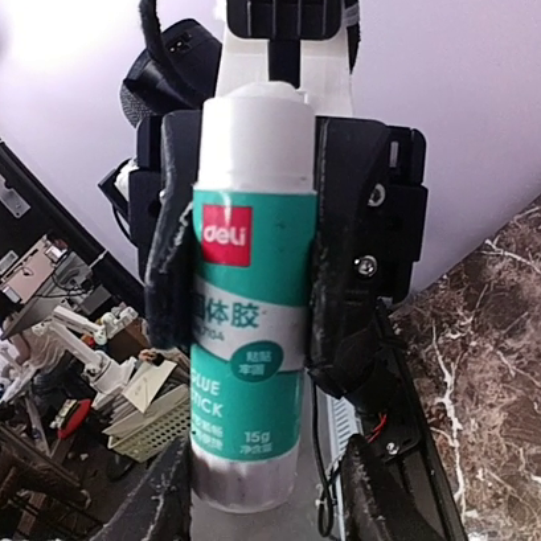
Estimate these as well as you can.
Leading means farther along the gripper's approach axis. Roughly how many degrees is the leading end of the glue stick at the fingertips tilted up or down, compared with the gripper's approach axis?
68° up

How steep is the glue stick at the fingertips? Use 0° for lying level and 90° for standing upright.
43°

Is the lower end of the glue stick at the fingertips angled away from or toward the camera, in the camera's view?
Away from the camera

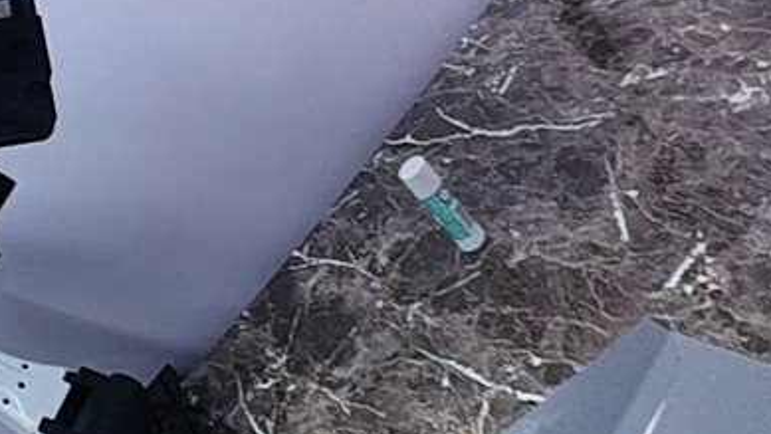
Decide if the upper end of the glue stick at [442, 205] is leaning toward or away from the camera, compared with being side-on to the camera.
Toward the camera

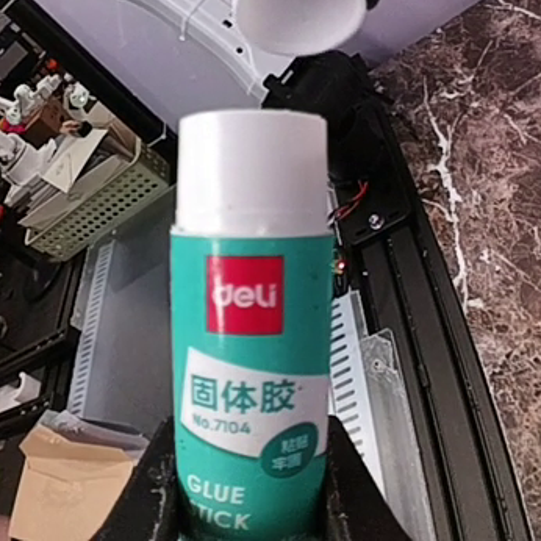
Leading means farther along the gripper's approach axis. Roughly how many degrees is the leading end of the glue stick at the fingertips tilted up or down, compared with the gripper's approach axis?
59° up

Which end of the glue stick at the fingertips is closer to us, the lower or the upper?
The upper end

